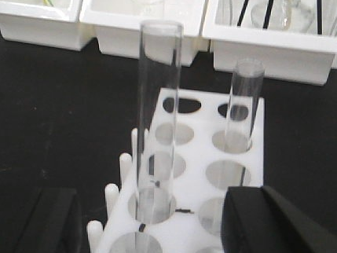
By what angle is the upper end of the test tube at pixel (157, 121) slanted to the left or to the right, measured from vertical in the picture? 2° right
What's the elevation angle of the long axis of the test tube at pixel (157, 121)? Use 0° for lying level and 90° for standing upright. 80°
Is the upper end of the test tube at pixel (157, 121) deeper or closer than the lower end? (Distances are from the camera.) closer
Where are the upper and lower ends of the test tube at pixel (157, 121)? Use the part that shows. (161, 20) and (152, 224)
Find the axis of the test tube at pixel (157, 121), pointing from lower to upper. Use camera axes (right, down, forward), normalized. x=0.05, y=-0.89, z=-0.46
